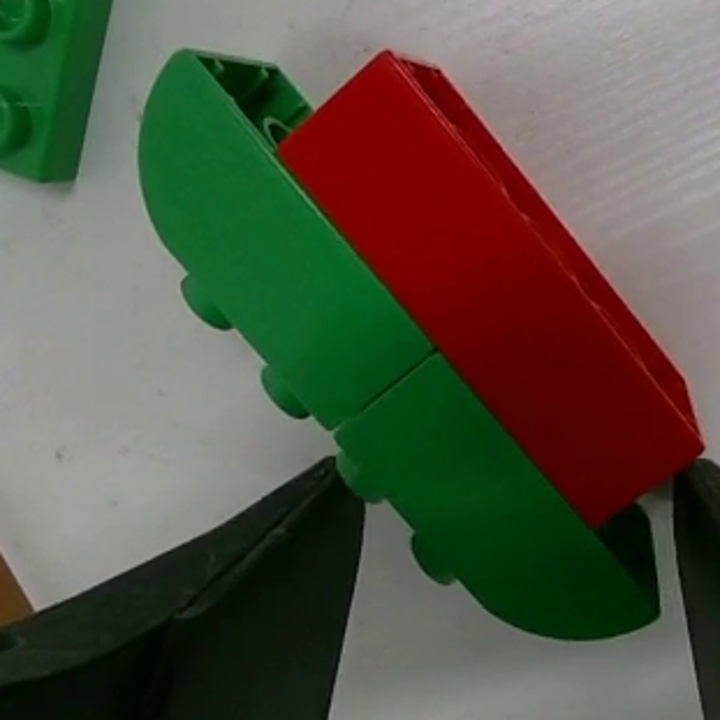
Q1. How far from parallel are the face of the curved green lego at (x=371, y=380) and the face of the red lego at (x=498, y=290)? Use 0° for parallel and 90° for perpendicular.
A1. 5 degrees

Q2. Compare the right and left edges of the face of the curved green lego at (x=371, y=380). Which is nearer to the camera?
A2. the right edge

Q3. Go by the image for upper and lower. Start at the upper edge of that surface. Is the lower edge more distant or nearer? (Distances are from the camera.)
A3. more distant

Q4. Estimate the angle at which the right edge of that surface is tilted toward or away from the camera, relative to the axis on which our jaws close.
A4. toward the camera by 6 degrees

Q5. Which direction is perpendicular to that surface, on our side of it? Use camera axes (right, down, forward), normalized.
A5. x=-0.30, y=0.26, z=-0.92

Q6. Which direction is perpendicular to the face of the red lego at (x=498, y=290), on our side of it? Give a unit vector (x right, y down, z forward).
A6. x=-0.24, y=0.19, z=-0.95

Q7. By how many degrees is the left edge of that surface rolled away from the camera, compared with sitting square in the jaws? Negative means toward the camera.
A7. 3

